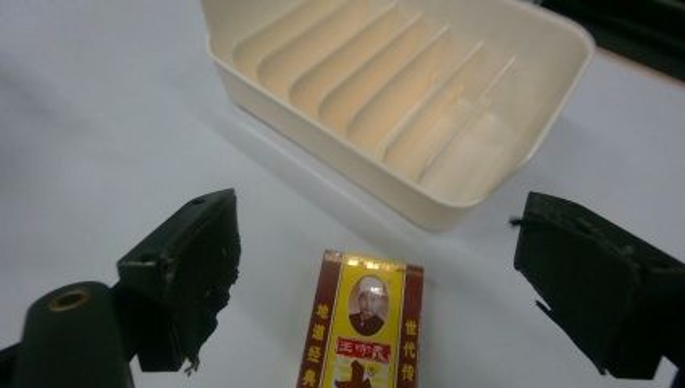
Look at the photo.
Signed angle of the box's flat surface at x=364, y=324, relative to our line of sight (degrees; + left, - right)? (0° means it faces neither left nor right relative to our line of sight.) -6
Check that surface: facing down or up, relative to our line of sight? Up.
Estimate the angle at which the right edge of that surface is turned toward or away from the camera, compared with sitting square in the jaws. 2° away.
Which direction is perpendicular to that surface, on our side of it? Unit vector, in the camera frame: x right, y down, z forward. x=0.04, y=-0.52, z=-0.85
